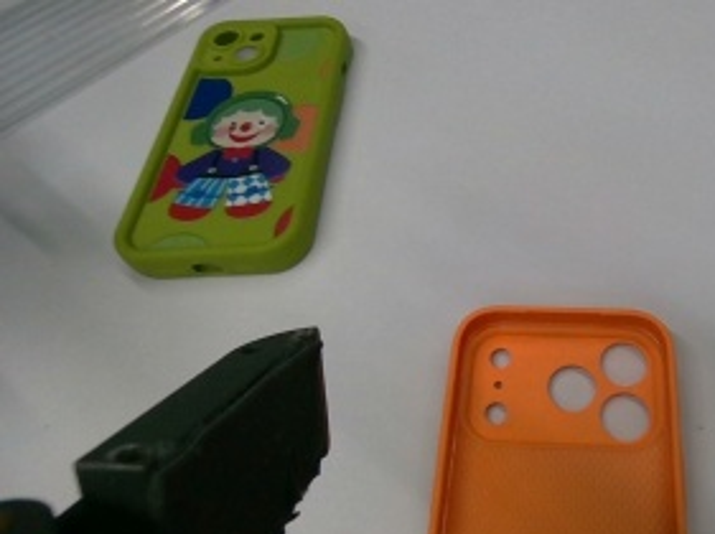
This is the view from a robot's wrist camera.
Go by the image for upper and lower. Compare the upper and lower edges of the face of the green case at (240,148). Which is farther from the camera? Upper
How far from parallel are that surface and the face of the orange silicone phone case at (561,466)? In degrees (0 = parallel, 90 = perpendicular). 1°
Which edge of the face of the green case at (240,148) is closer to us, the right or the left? Right
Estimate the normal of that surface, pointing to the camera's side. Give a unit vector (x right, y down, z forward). [-0.31, -0.55, -0.78]
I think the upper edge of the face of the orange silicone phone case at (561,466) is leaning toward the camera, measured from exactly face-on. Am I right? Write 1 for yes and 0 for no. 0
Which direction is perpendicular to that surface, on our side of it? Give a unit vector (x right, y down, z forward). [-0.32, -0.54, -0.78]
